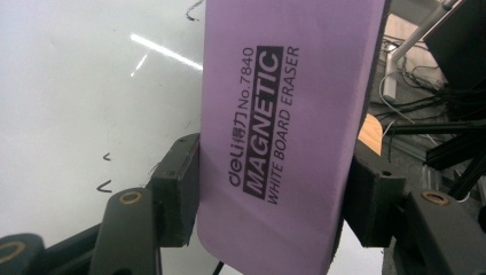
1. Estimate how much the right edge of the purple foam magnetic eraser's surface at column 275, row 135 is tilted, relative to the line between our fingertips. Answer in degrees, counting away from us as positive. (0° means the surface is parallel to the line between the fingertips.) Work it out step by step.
Normal (right, down, forward): [-0.44, 0.20, -0.88]
Line between the fingertips: [1.00, 0.01, 0.01]
Result: -26
